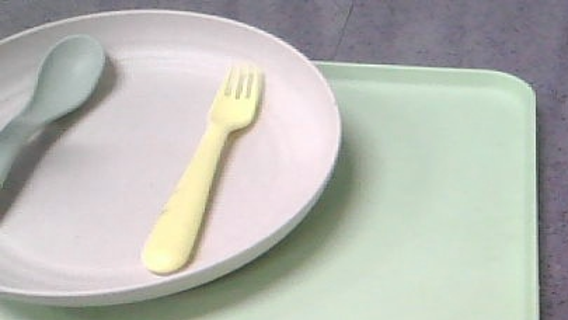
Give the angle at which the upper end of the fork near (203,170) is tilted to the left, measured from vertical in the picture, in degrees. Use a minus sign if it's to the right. -24
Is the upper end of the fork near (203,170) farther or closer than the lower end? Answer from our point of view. farther
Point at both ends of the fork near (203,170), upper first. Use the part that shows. (250,64) and (157,273)
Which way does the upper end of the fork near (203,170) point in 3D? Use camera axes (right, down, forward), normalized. (0.20, -0.58, 0.79)
